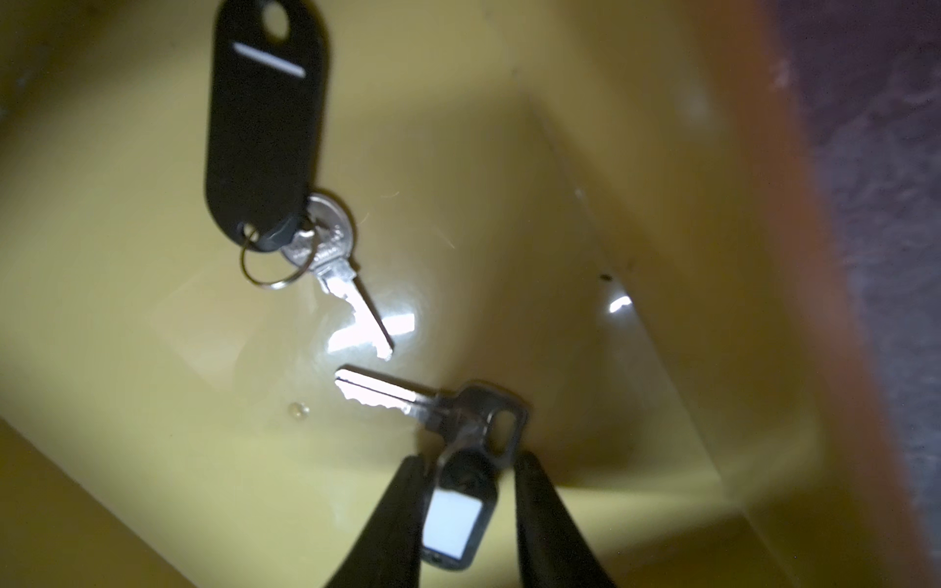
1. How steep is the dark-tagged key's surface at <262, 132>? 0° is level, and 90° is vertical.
0°
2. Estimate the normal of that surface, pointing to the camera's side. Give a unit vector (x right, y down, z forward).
[-0.04, 0.34, -0.94]
